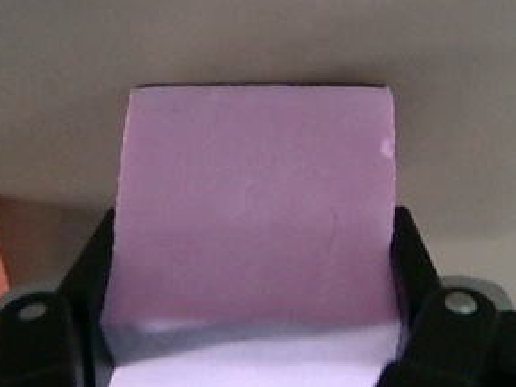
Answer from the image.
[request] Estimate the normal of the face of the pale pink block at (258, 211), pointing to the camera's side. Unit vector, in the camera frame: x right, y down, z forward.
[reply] (-0.05, -0.35, -0.93)
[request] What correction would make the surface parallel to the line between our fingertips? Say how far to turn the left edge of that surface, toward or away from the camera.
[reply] Turn it away from the camera by 1°.
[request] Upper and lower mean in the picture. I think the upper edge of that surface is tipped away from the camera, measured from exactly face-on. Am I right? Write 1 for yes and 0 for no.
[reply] 1
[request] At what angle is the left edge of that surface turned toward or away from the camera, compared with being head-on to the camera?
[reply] Away from the camera by 3°.
